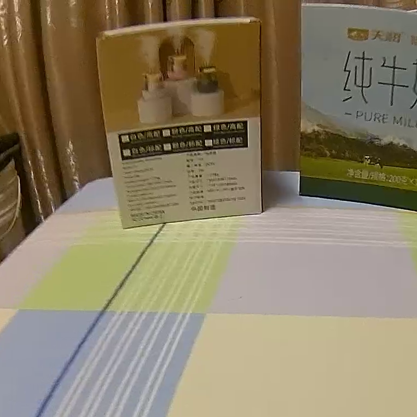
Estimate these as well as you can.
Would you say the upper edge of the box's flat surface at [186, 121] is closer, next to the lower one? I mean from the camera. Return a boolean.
true
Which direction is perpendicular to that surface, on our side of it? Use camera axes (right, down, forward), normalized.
x=0.03, y=0.37, z=-0.93
